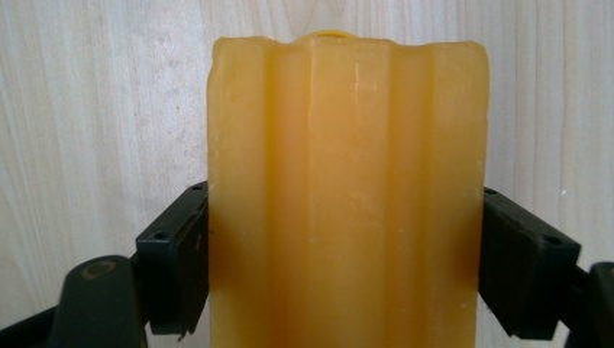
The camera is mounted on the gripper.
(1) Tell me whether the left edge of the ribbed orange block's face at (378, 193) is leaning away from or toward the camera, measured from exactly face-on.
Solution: toward the camera
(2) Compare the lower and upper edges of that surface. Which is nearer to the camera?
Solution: the upper edge
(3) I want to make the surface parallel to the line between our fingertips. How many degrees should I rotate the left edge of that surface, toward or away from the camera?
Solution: turn it away from the camera by 5 degrees
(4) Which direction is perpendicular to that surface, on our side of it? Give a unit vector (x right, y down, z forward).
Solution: [0.10, 0.09, -0.99]
